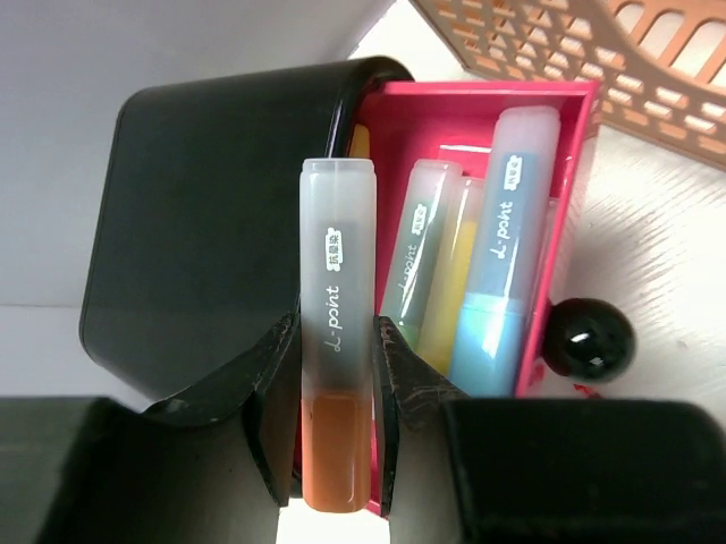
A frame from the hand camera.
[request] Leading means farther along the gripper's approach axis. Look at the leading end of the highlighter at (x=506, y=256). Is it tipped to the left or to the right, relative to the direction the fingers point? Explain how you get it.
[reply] Ends: upper (x=536, y=106); lower (x=476, y=396)
Axis, lower to upper (right, down, forward): [0.22, -0.97, 0.07]
Fingers: [0.00, -0.77, 0.64]
Result: right
